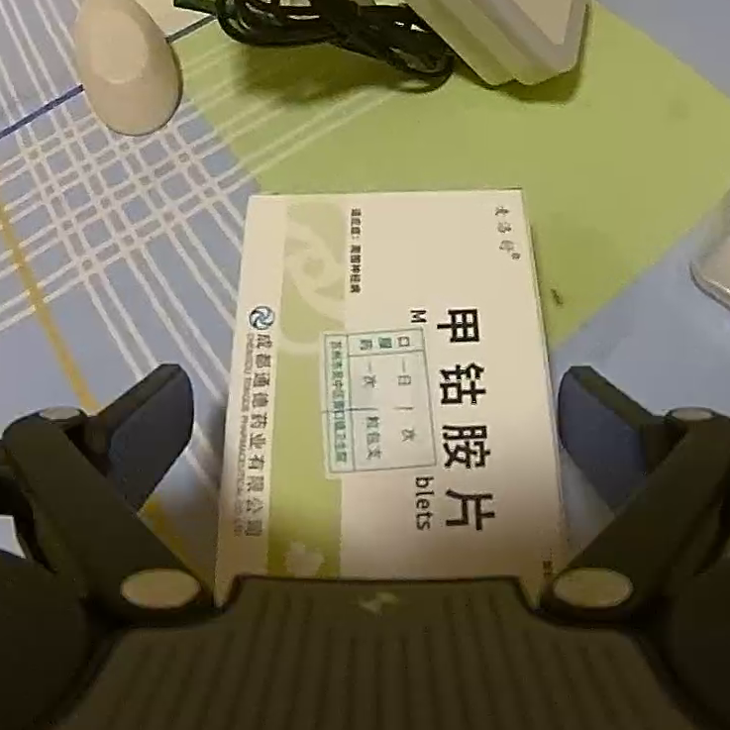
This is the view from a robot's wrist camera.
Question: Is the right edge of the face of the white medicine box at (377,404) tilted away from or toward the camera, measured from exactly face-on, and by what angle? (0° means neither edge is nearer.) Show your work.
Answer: Normal (right, down, forward): (-0.07, -0.38, -0.92)
Result: 4° toward

